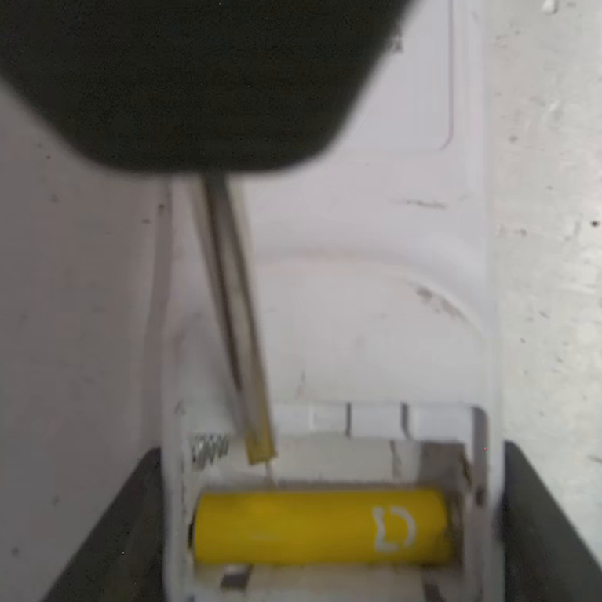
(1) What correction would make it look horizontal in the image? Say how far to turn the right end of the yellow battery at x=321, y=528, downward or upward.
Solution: Turn it 1° down
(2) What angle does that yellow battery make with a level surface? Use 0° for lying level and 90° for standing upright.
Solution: 4°
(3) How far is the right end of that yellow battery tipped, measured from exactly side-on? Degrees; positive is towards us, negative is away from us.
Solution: 1
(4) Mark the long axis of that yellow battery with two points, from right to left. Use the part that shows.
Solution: x=451, y=526 and x=192, y=530
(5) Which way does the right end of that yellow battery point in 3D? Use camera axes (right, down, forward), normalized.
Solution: [1.00, -0.02, -0.04]
